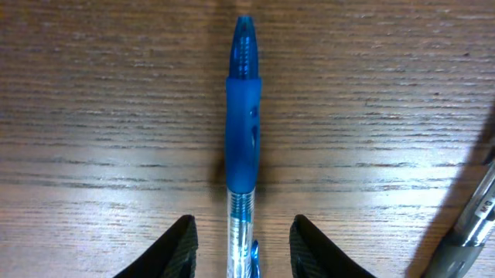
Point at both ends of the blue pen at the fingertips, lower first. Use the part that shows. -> x=237, y=277 and x=245, y=15
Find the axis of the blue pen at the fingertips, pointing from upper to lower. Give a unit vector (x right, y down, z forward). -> [-0.04, 0.93, 0.37]
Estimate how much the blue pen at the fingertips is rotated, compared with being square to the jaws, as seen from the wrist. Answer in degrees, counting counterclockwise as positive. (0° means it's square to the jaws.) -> -2
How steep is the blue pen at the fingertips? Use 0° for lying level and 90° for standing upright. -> 3°
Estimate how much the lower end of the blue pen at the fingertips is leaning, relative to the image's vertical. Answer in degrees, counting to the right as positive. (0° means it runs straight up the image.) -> -2
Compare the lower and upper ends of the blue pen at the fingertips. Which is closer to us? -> the upper end
